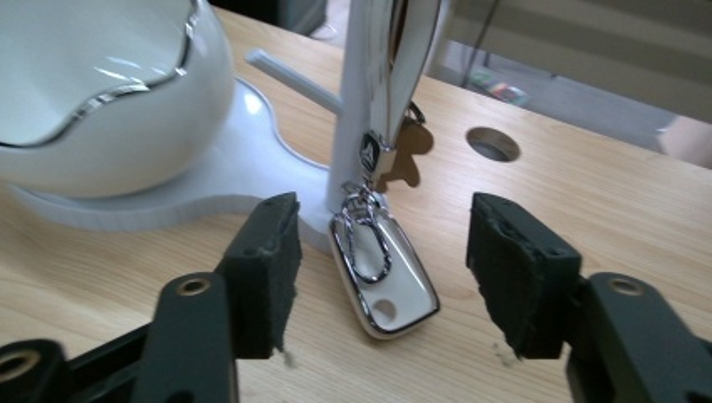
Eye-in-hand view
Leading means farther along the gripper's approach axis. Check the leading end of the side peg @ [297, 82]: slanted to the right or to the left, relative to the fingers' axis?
Right

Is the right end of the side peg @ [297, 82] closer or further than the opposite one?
Further

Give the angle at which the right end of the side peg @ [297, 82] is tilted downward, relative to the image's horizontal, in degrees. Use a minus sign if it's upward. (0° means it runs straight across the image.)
30

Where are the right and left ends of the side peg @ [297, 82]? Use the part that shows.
[343, 109] and [248, 53]

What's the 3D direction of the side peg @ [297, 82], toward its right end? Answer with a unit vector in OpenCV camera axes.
x=0.66, y=0.23, z=0.72

